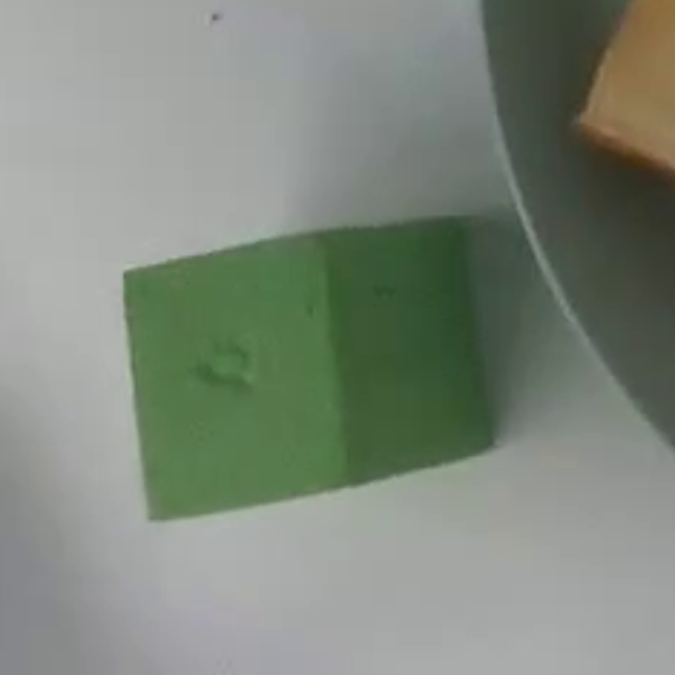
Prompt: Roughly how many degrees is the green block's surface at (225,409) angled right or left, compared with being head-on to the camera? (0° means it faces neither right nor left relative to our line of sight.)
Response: Left by 38°.

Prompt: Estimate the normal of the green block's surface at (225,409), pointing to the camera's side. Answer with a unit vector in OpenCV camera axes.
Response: [-0.58, 0.07, -0.81]

